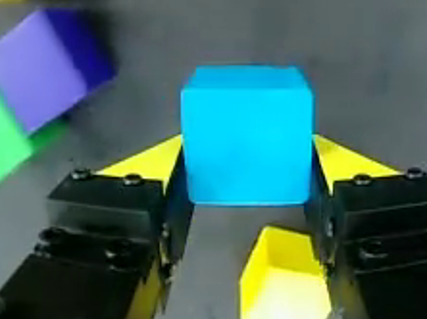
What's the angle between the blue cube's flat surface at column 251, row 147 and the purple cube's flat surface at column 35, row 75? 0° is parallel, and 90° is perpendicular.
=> 5°
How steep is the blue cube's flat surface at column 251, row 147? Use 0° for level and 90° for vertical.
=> 4°
